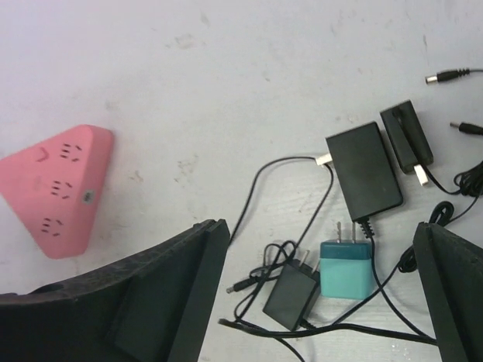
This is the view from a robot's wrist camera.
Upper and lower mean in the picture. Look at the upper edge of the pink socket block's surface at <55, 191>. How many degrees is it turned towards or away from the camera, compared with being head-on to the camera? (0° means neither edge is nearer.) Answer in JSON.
{"direction": "away", "degrees": 2}
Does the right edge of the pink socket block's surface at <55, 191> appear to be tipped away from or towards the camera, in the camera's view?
towards
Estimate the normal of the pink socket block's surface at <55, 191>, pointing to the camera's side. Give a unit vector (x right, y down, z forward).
x=-0.35, y=-0.05, z=-0.94
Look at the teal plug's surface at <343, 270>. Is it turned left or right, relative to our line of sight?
left
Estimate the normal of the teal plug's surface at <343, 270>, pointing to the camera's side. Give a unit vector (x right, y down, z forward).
x=-0.51, y=-0.08, z=-0.86
